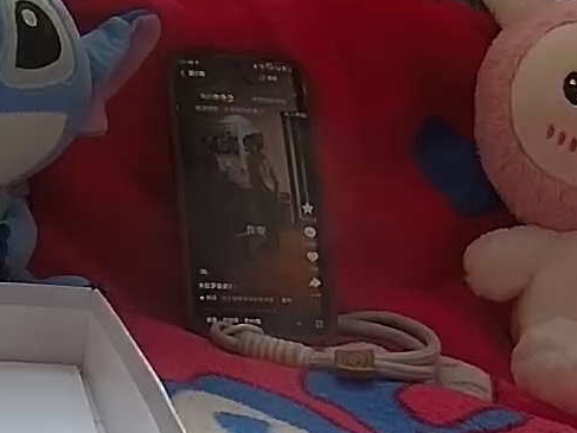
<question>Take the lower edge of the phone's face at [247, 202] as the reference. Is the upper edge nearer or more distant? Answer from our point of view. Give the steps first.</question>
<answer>Normal (right, down, forward): (0.27, -0.33, -0.91)
Result: More distant.</answer>
